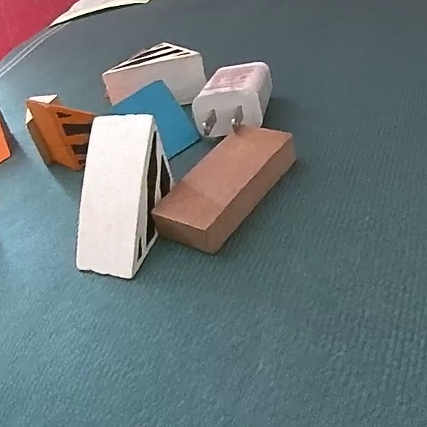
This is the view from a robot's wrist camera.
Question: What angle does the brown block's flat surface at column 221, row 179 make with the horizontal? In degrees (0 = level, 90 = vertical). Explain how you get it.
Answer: Normal (right, down, forward): [-0.24, -0.70, -0.67]
Up: [-0.24, -0.72, -0.65]
Result: 2 deg

